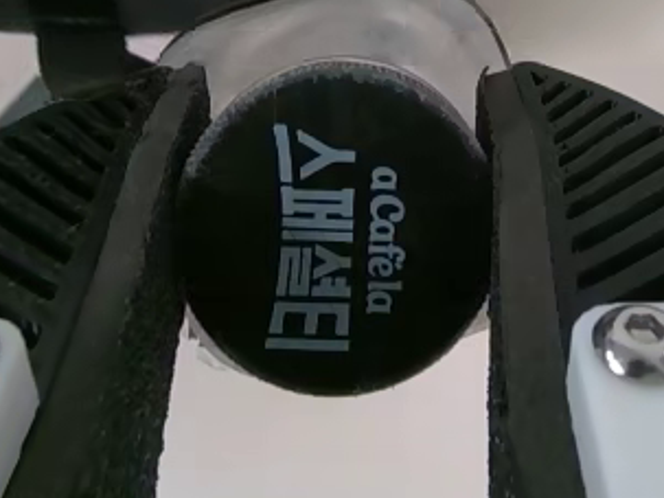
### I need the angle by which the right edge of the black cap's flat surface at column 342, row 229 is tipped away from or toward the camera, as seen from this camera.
4° toward

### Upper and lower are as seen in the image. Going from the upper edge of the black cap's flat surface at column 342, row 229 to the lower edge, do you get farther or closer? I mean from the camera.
farther

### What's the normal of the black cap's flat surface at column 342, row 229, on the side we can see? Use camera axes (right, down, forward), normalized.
[-0.07, 0.33, -0.94]

